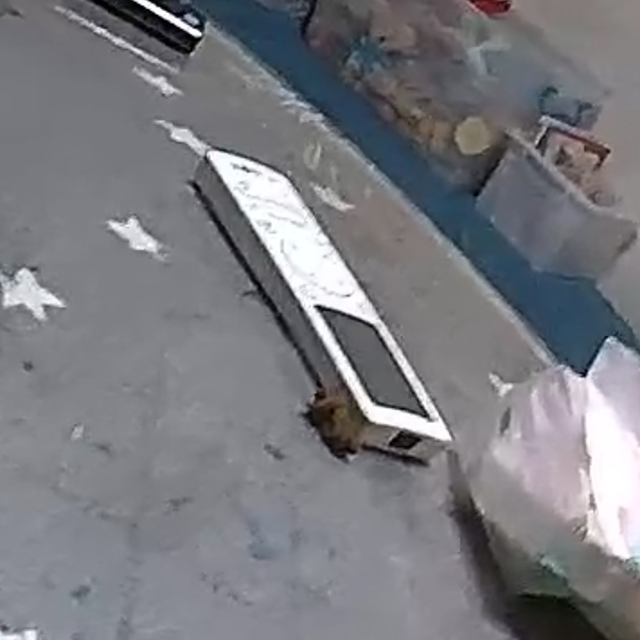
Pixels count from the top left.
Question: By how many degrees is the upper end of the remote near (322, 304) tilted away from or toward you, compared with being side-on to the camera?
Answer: away by 43°

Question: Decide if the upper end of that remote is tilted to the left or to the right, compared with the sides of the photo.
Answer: left

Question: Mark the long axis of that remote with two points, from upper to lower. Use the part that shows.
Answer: (220, 142) and (414, 471)

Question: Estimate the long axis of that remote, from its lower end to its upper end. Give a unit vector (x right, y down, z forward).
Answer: [-0.38, -0.65, 0.66]

